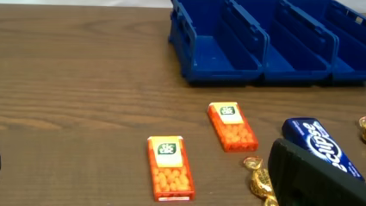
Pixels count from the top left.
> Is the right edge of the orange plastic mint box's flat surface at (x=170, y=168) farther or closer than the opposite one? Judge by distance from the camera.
Farther.
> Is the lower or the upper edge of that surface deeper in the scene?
The upper edge.
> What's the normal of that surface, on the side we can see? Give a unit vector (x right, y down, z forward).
(0.15, -0.71, -0.69)
